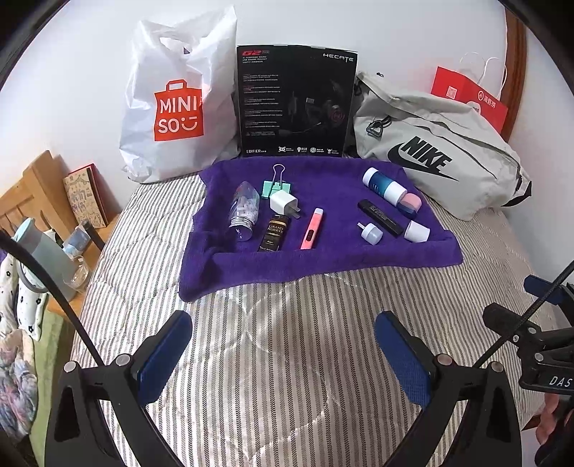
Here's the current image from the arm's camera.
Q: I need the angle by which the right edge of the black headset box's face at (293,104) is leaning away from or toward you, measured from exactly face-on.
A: away by 6 degrees
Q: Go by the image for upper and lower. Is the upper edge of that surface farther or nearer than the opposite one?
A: nearer
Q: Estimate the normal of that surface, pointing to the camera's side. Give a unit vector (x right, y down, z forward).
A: [0.07, 0.72, -0.69]
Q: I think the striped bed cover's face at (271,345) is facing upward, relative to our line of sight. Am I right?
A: yep
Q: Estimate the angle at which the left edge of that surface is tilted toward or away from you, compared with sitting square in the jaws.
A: 0 degrees
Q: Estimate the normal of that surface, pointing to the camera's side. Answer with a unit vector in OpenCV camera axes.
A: [0.03, -0.68, -0.73]
